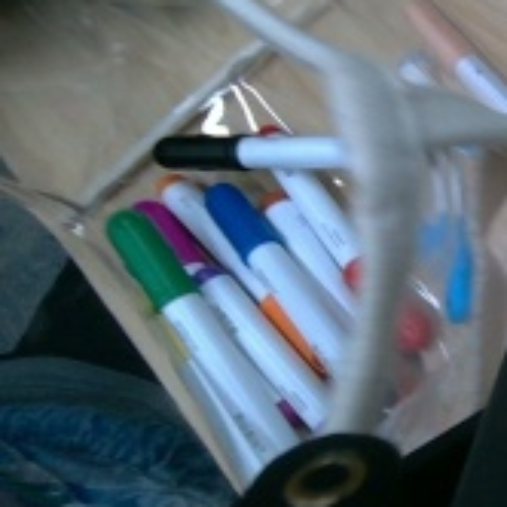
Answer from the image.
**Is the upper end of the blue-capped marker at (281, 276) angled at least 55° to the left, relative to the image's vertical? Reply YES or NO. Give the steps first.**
Ends: upper (212, 185); lower (346, 362)
Result: NO

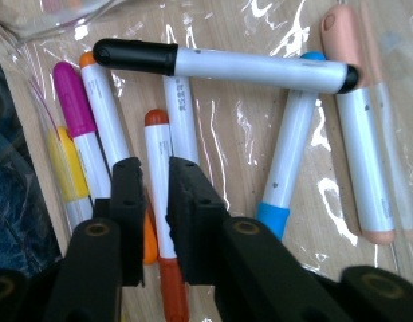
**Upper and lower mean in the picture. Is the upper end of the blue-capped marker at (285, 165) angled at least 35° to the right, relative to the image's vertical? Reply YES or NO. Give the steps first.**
Ends: upper (305, 91); lower (266, 235)
Result: NO

